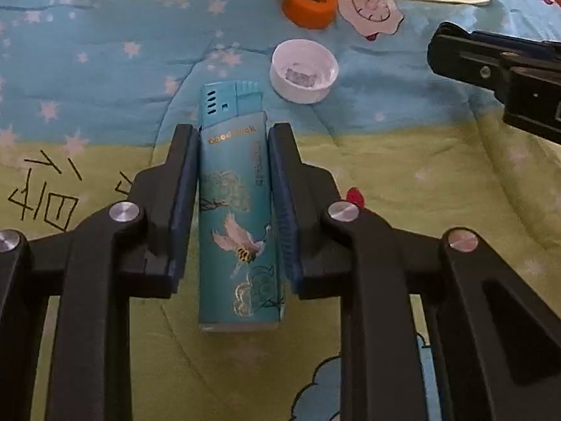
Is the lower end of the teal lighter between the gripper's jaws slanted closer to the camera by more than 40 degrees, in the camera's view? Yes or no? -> No.
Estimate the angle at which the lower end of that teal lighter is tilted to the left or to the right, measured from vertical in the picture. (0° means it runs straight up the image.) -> 2 degrees to the right.
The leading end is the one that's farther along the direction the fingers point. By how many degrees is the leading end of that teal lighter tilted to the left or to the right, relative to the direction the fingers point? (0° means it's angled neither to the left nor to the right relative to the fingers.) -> 1 degree to the left.
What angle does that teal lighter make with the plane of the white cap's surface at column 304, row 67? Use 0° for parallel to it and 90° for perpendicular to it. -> 4 degrees.
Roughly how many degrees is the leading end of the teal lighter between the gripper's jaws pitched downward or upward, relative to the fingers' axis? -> 34 degrees upward.
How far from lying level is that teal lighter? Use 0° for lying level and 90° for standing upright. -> 6 degrees.
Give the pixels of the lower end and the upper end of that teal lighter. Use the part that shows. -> column 240, row 330 and column 233, row 81
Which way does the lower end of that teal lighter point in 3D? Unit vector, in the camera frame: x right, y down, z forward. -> x=0.08, y=0.97, z=-0.25
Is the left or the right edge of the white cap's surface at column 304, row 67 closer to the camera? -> The left edge.
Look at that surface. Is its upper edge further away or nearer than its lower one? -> Further away.
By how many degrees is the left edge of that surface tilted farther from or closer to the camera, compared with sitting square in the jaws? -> 6 degrees closer to the camera.
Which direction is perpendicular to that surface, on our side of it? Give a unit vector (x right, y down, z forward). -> x=0.21, y=-0.32, z=-0.92
